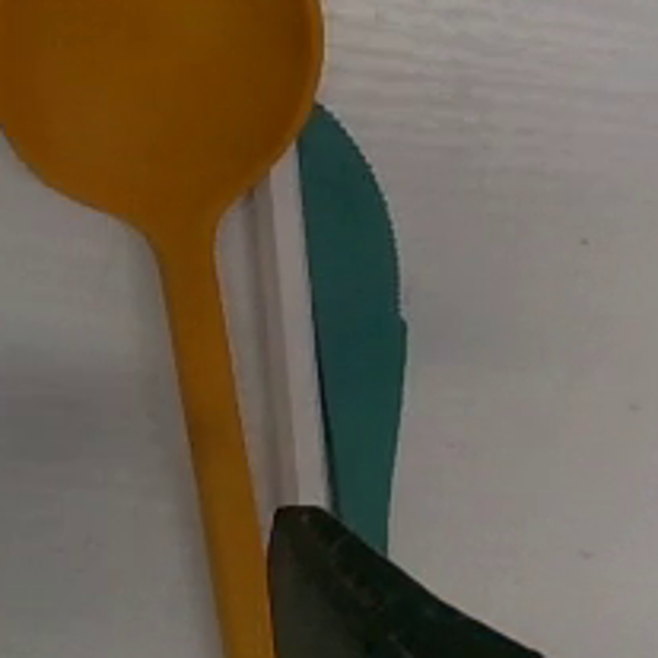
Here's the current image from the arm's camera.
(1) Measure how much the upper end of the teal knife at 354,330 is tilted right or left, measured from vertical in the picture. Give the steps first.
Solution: Ends: upper 337,103; lower 370,555
Result: 4° left
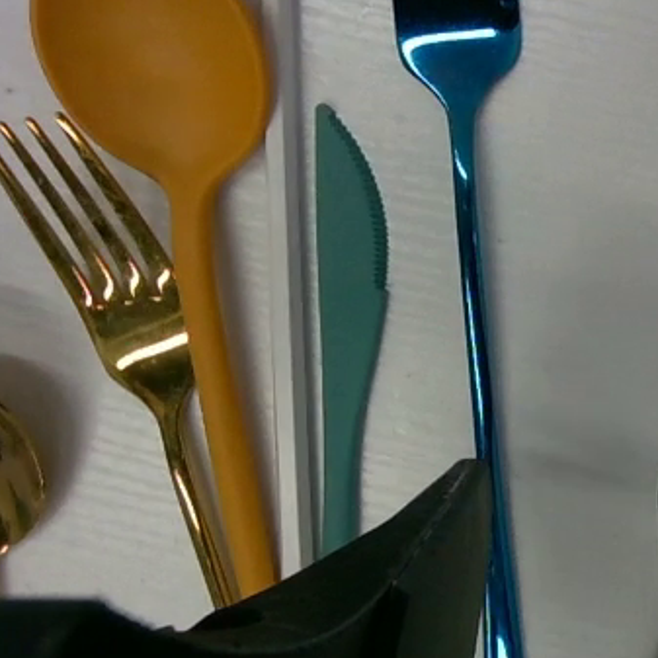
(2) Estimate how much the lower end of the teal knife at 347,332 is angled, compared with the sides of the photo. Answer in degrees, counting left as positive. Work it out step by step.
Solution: Ends: lower 343,552; upper 352,107
Result: 1
